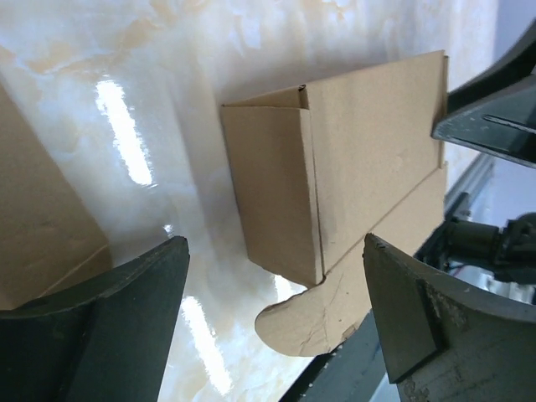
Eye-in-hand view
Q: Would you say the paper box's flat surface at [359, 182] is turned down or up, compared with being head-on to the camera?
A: Down
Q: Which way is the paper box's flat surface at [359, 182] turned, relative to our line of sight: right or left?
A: Right
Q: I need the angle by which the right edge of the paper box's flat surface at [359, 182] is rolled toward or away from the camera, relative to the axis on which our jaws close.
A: Away from the camera by 48°
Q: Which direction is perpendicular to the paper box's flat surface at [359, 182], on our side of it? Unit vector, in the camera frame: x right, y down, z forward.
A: x=0.72, y=0.13, z=-0.68
